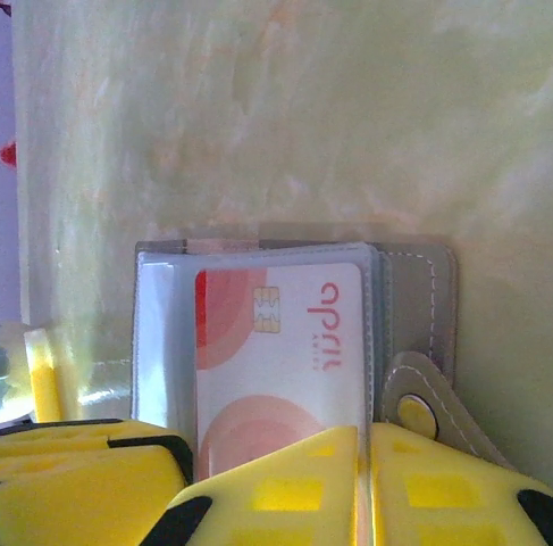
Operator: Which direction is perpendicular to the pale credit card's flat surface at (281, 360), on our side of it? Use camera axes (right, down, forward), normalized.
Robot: x=-0.67, y=0.03, z=-0.74
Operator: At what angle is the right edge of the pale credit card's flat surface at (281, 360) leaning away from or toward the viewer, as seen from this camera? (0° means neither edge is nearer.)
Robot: 42° toward the viewer.
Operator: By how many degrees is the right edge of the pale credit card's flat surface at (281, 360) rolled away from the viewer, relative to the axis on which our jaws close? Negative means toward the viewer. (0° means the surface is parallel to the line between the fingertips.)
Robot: -31
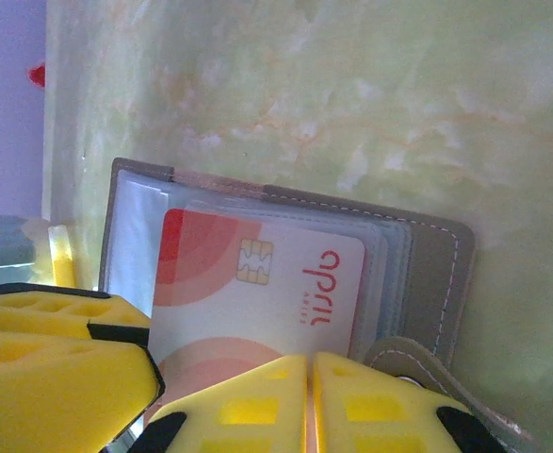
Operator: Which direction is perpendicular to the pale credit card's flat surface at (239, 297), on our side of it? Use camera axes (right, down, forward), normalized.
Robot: x=-0.26, y=0.02, z=-0.96
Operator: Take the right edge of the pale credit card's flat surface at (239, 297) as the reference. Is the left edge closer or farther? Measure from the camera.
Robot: Farther.
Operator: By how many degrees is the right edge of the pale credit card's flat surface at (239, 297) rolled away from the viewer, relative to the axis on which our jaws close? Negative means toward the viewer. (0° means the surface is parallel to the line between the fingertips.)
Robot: -10
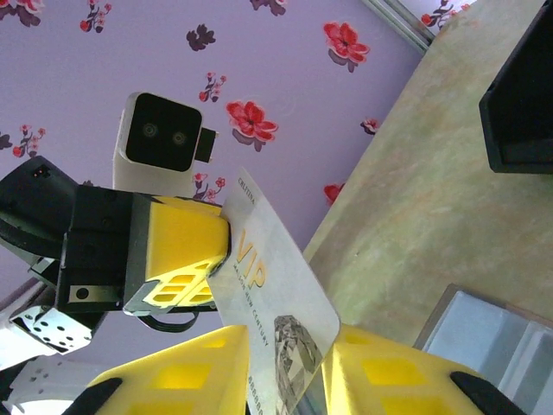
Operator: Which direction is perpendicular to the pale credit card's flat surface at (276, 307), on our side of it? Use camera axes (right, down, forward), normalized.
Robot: x=-0.82, y=-0.17, z=-0.55
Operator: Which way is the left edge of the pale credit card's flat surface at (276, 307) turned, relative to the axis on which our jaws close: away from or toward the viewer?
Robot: Away from the viewer.
